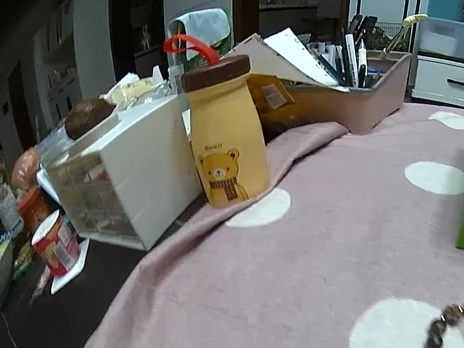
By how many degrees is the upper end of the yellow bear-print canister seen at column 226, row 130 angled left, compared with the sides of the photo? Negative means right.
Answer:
11
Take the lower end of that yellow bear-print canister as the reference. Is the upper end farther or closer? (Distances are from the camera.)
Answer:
closer
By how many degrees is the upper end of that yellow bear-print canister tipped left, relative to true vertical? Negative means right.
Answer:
0
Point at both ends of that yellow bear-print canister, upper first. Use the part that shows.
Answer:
column 216, row 60 and column 242, row 201
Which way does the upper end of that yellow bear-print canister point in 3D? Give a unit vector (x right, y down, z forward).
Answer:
(-0.27, -0.90, -0.35)
